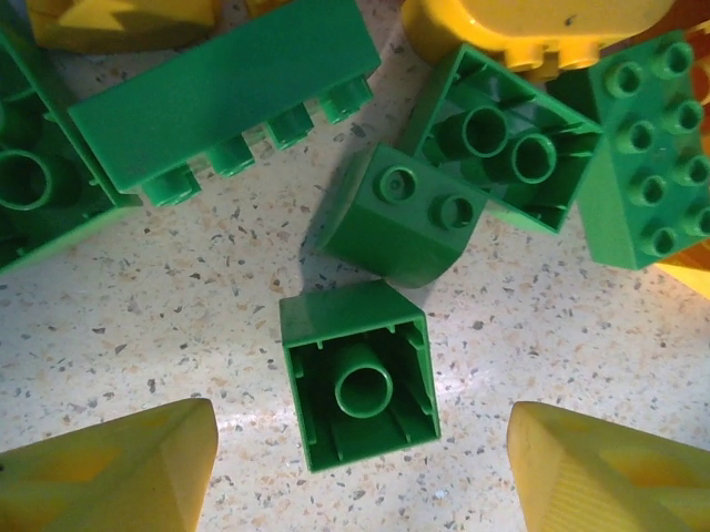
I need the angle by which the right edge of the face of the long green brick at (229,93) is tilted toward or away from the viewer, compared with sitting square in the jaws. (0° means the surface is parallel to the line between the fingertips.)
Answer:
away by 12 degrees
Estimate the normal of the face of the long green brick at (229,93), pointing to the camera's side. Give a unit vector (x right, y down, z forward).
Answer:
x=0.19, y=0.16, z=-0.97
